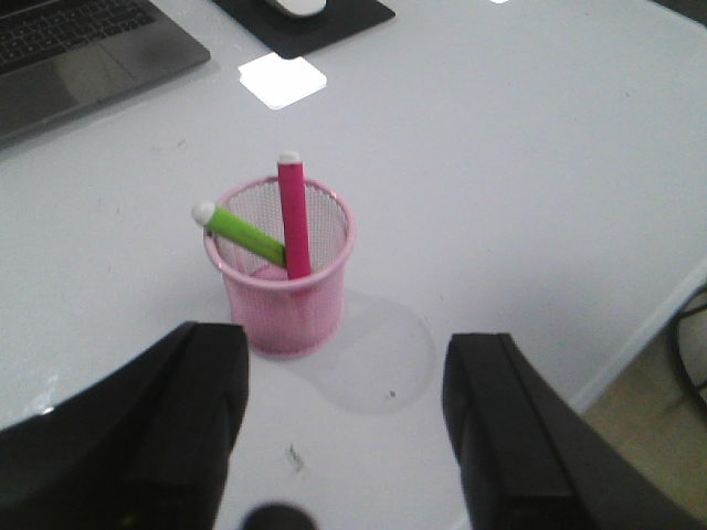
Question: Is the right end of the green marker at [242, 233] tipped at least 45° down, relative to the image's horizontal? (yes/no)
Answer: No.

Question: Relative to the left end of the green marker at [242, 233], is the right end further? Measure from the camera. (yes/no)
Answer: Yes.

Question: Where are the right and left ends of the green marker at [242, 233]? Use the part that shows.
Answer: [289, 260] and [194, 205]

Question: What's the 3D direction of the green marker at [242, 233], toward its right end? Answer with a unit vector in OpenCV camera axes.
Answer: (0.48, 0.32, 0.82)

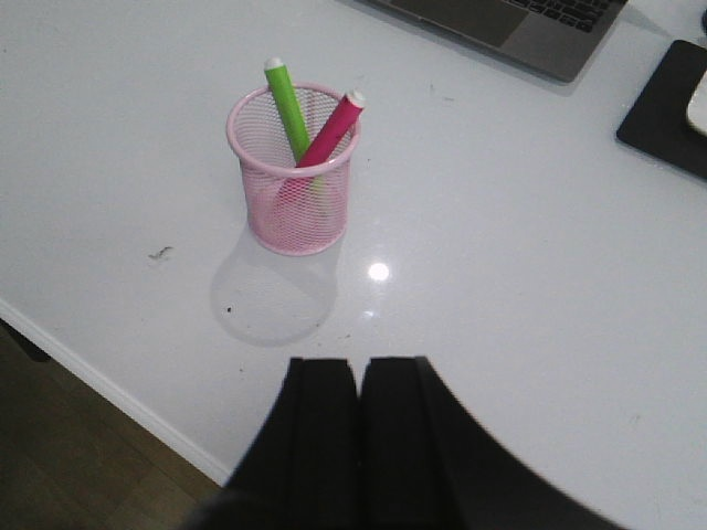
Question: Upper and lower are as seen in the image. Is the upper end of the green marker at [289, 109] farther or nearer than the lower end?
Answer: Nearer.

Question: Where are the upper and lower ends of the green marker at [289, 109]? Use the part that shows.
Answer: [271, 58] and [305, 158]

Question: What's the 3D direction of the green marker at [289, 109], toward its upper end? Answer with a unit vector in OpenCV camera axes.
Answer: (-0.26, -0.79, -0.55)

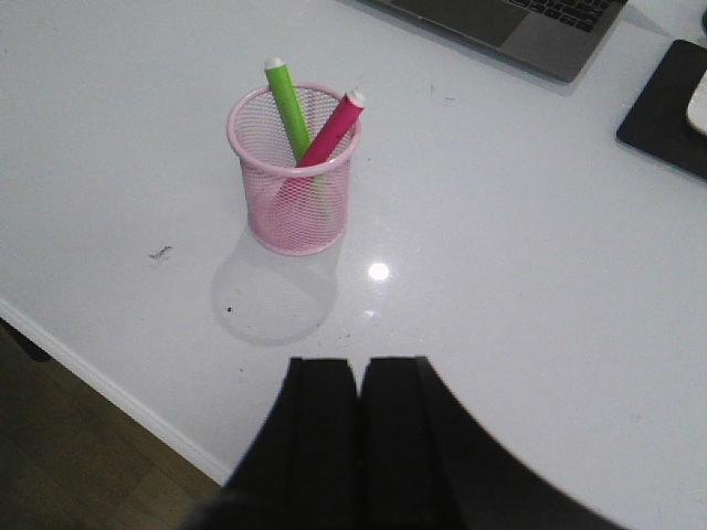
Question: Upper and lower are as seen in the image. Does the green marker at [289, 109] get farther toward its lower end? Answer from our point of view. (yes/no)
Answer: Yes.

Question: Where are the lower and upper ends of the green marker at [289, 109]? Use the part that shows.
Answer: [305, 158] and [272, 58]

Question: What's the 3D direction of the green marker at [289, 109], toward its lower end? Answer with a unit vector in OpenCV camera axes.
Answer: (0.23, 0.72, 0.66)

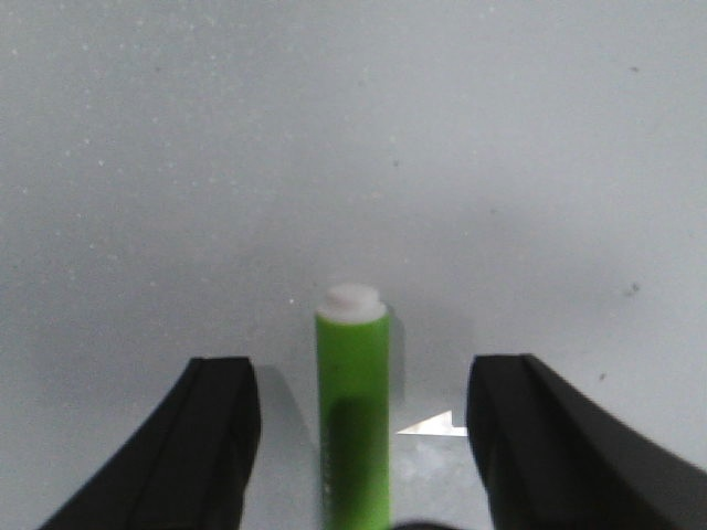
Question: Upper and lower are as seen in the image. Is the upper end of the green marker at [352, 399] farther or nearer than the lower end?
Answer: Nearer.

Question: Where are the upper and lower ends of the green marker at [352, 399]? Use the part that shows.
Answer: [352, 284] and [353, 529]

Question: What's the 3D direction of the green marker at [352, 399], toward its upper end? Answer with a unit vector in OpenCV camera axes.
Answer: (0.00, -0.97, -0.25)

